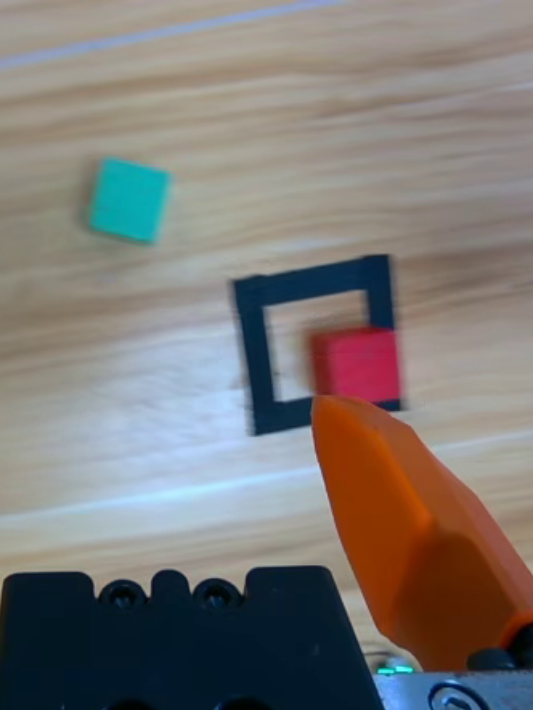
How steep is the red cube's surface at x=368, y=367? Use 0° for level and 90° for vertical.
3 degrees.
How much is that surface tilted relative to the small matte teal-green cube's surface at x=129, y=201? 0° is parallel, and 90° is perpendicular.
3 degrees.
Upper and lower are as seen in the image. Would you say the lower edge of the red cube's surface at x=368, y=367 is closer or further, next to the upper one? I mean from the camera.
Further.
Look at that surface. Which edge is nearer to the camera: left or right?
Left.
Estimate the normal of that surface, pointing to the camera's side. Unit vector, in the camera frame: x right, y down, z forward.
(0.25, 0.14, -0.96)
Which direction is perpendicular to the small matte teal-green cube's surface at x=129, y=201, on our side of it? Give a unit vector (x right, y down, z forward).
(0.24, 0.09, -0.97)
